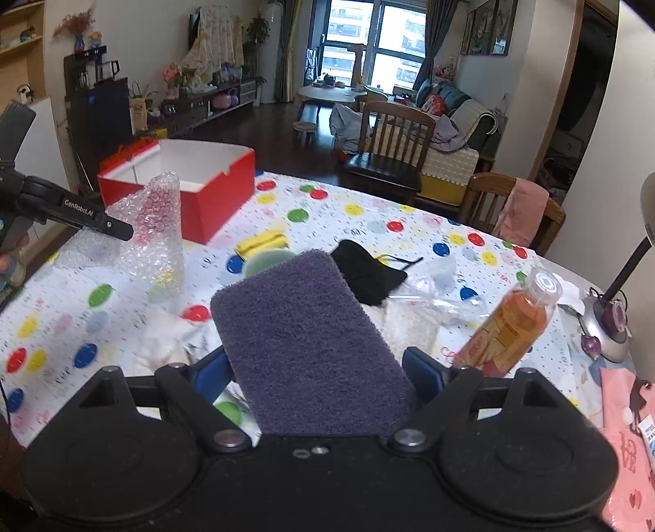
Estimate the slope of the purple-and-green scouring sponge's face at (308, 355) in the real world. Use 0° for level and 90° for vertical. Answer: 14 degrees
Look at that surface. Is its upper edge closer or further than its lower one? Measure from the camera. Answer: further
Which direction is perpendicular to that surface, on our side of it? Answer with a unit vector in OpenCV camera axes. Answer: x=0.03, y=-0.58, z=-0.82
